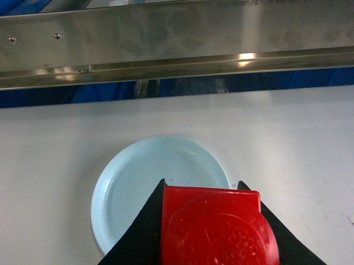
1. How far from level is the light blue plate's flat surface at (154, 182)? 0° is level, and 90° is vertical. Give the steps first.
Normal (right, down, forward): [-0.07, -0.52, -0.85]
Up: [-0.08, -0.56, -0.83]
Result: 3 degrees.
